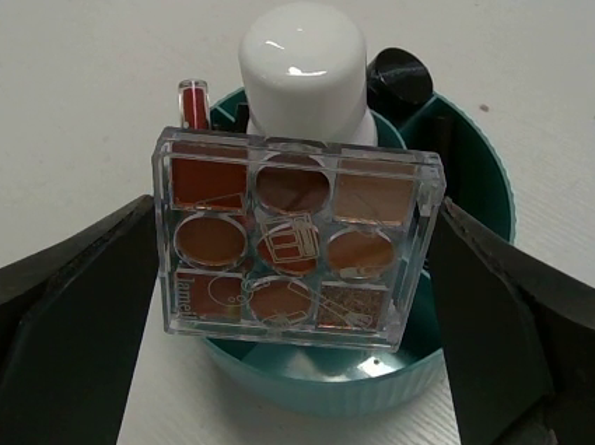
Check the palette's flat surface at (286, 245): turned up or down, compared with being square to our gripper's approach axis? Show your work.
Normal (right, down, forward): (-0.04, 0.56, -0.83)
Fingers: (0.03, -0.85, 0.53)
Result: up
